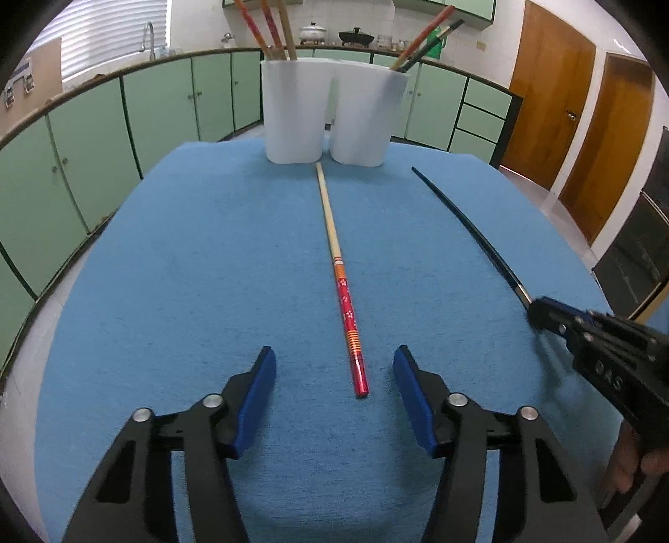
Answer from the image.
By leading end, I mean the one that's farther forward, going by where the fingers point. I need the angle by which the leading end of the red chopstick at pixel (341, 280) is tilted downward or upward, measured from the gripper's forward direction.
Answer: 36 deg upward
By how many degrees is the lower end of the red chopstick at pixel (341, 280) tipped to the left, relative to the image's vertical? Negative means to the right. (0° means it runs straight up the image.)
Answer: -11
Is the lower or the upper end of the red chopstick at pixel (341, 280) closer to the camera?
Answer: the lower end
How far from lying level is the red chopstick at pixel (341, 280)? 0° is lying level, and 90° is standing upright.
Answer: 0 deg
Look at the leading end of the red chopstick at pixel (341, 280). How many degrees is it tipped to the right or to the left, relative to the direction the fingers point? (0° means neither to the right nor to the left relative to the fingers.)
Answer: 9 deg to the left
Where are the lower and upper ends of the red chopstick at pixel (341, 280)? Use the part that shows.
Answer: (363, 397) and (317, 162)
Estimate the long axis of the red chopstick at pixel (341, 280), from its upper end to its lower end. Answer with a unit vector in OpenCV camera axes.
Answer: (0.13, 0.74, -0.66)
